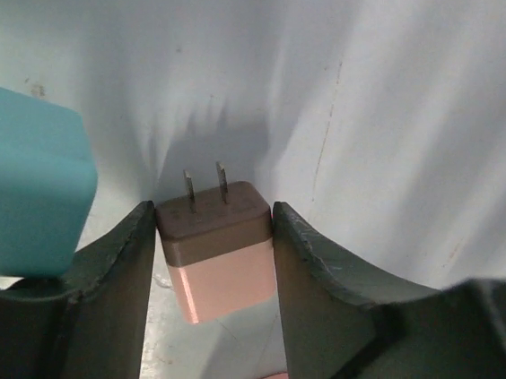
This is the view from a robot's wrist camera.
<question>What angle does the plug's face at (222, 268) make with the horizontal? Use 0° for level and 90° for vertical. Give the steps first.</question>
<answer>Normal (right, down, forward): (0.32, 0.44, -0.84)
Up: (0.38, 0.48, -0.79)
Result: 5°.</answer>
